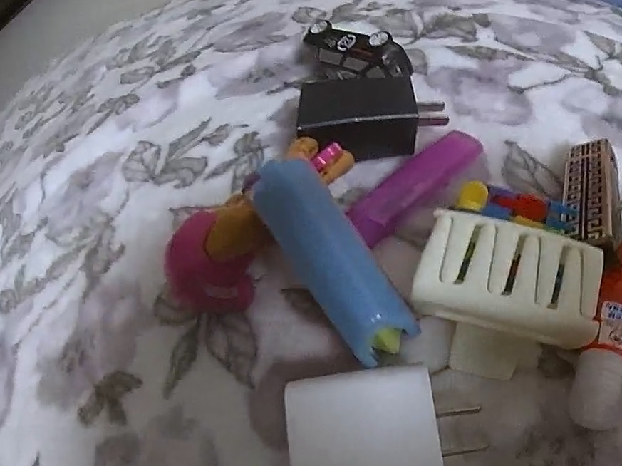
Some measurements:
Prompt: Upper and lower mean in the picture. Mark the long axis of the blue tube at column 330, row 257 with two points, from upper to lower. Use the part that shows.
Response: column 268, row 162 and column 393, row 353

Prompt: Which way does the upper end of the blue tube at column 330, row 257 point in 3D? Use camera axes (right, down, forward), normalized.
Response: [-0.52, -0.79, 0.32]

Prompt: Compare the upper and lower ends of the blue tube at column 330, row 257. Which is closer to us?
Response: The lower end.

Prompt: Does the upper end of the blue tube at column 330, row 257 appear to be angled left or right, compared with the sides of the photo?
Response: Left.

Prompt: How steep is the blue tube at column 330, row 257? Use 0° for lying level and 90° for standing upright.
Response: 21 degrees.

